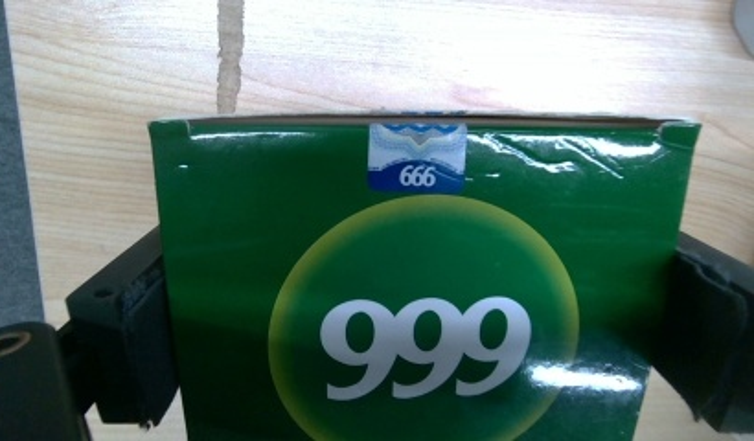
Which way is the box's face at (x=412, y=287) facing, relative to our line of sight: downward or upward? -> downward
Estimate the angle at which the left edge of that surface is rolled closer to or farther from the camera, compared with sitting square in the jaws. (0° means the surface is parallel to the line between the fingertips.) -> closer to the camera by 2°
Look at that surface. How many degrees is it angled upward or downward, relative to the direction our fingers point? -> upward by 4°
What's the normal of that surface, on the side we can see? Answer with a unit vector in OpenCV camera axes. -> x=0.07, y=0.23, z=-0.97
